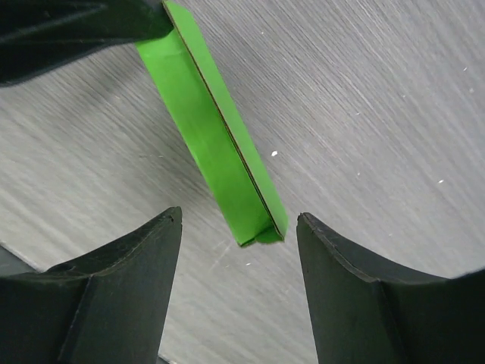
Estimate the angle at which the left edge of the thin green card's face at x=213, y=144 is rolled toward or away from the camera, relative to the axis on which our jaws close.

1° away from the camera

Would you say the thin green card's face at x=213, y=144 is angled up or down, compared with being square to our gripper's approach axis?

up

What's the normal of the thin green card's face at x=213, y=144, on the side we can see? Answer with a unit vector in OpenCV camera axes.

x=-0.02, y=0.24, z=-0.97

